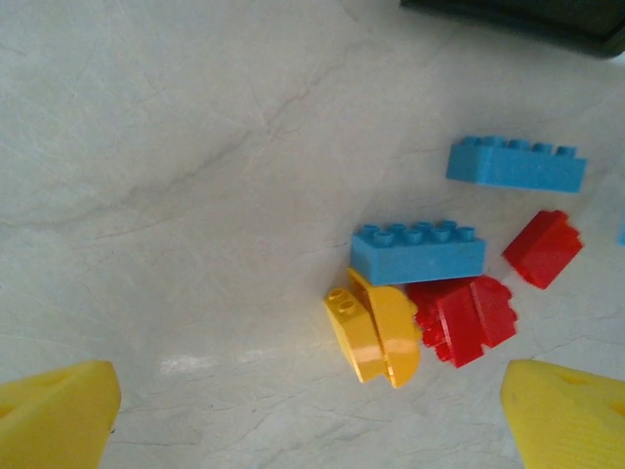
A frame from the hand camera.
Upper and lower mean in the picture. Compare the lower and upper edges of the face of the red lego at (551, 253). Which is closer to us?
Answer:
Upper.
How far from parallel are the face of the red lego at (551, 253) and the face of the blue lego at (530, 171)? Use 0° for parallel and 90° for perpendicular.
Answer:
1 deg.
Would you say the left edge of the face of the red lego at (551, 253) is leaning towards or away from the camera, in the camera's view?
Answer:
Towards.
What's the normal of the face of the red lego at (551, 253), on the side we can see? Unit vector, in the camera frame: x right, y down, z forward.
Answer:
x=0.25, y=0.23, z=-0.94
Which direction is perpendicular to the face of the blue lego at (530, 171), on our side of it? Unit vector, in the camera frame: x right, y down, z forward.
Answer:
x=0.26, y=0.24, z=-0.93
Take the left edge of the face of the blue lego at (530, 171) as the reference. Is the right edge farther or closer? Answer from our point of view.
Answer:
Farther.
